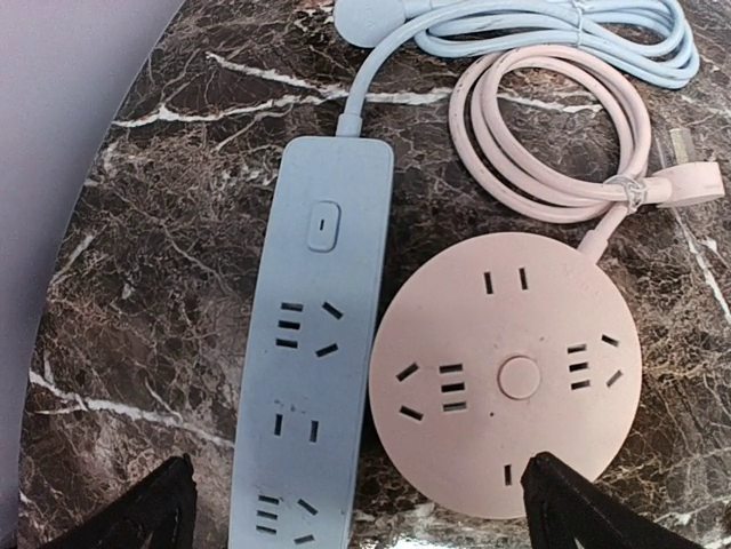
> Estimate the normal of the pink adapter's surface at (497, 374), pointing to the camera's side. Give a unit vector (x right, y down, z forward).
(-0.08, -0.21, -0.97)
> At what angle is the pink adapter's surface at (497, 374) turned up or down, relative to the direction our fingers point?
36 deg up.
